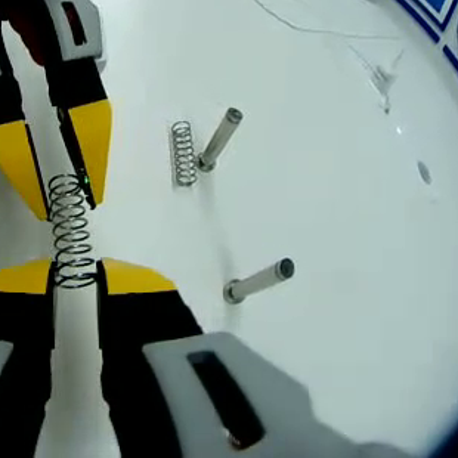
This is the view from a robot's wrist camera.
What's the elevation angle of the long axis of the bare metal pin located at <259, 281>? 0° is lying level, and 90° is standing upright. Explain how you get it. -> Ends: left <224, 296>; right <294, 265>
Axis, right to left (right, down, forward): x=-0.46, y=0.36, z=0.81
Up: x=0.45, y=-0.36, z=-0.82
Result: 89 deg.
